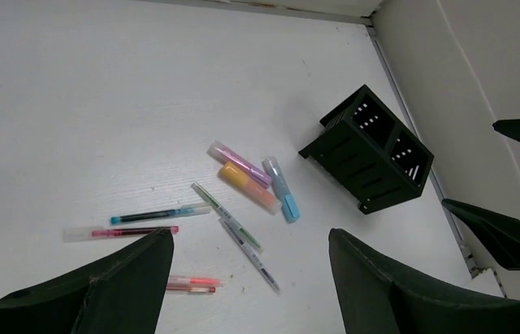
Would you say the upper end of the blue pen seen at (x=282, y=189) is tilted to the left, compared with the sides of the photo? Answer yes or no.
Yes

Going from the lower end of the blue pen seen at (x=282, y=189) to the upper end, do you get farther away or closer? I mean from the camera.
Farther away

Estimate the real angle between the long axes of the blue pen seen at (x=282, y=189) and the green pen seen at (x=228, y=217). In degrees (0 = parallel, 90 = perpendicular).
30°

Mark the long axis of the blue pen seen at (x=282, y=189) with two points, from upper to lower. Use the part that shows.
(x=268, y=157) and (x=295, y=221)

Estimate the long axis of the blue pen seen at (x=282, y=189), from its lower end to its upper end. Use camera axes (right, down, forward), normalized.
x=-0.36, y=-0.88, z=0.29

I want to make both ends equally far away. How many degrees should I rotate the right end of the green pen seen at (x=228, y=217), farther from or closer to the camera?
Turn it closer to the camera by 6°

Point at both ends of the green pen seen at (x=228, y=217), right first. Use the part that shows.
(x=262, y=250) and (x=193, y=183)

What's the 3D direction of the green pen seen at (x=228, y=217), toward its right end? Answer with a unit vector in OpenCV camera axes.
x=0.70, y=0.71, z=0.07

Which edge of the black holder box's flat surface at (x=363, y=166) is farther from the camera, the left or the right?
The left edge

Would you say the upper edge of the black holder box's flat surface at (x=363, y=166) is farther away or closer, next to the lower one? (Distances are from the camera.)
Closer

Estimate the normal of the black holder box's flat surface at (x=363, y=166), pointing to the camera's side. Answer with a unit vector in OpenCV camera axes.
x=-0.50, y=0.66, z=-0.56

